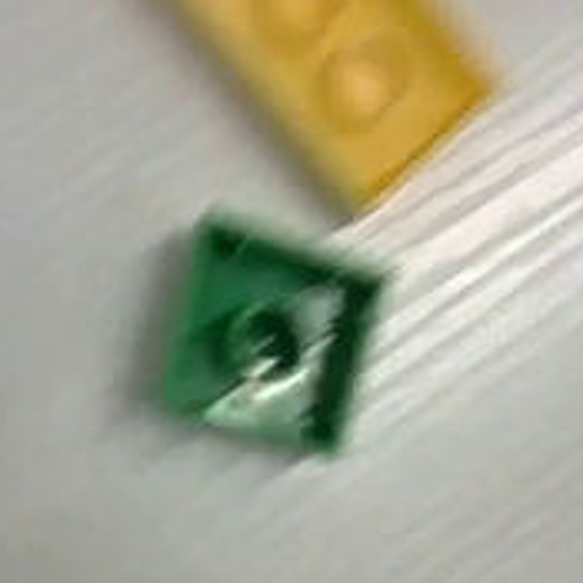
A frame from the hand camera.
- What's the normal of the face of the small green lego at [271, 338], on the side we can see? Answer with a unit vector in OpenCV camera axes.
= (0.10, 0.06, -0.99)
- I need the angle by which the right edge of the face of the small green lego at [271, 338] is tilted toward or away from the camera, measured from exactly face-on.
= Away from the camera by 5 degrees
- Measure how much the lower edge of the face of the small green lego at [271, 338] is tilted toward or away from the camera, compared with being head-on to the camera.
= Away from the camera by 6 degrees
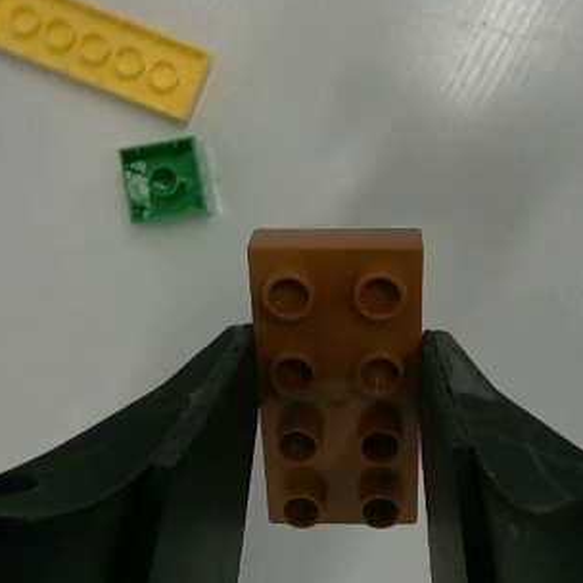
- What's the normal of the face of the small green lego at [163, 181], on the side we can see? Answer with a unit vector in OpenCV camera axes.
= (-0.02, 0.19, -0.98)
